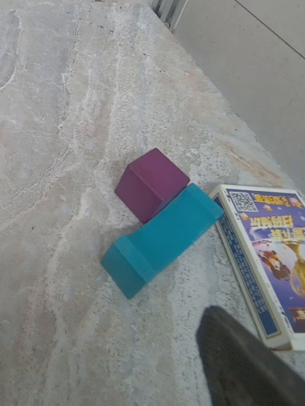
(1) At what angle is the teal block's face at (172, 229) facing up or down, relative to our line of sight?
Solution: 30 deg up
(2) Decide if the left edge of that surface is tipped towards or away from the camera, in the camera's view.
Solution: towards the camera
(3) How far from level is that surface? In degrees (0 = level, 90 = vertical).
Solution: 5 deg
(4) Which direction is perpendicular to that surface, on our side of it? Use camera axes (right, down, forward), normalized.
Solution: (0.31, -0.52, -0.80)
